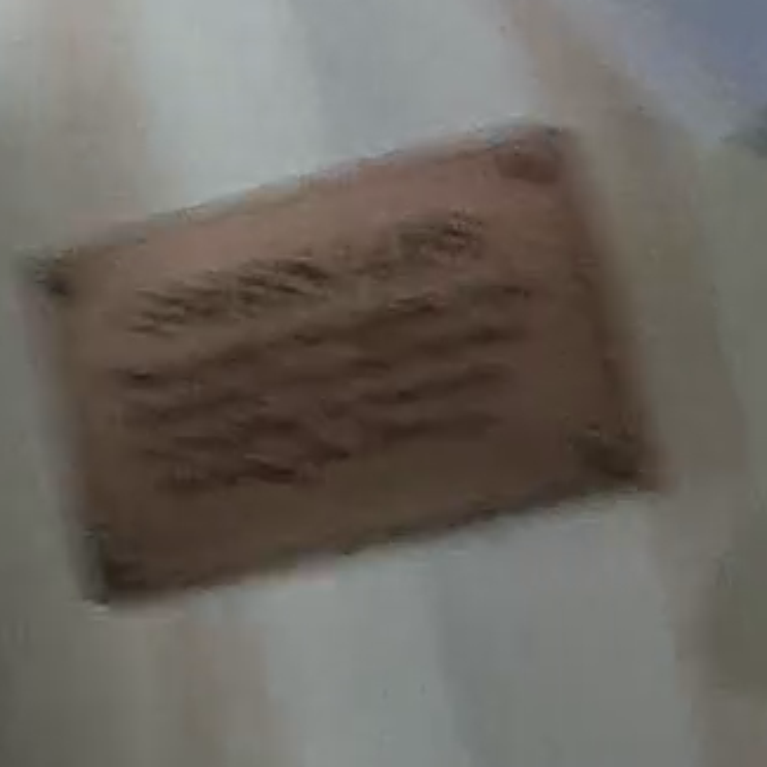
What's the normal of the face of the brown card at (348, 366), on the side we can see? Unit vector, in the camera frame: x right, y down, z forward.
x=-0.11, y=-0.20, z=-0.97

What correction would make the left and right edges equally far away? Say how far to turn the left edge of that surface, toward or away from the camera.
turn it toward the camera by 8 degrees

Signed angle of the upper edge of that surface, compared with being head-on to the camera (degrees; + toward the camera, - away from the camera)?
-12

